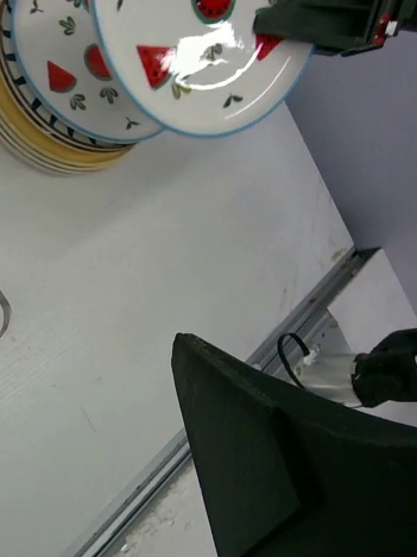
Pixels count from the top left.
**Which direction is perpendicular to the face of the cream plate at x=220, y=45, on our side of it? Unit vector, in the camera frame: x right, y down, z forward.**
(0.56, 0.13, -0.82)

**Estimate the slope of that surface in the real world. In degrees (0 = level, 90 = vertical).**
19 degrees

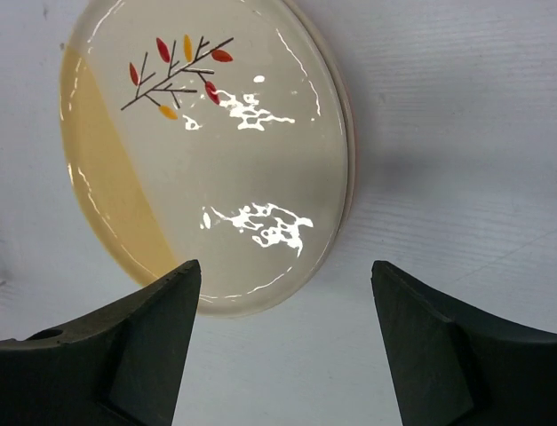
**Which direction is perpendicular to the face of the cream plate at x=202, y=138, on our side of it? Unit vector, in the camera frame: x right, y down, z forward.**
(-0.44, 0.29, -0.85)

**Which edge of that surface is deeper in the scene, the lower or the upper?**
the lower edge

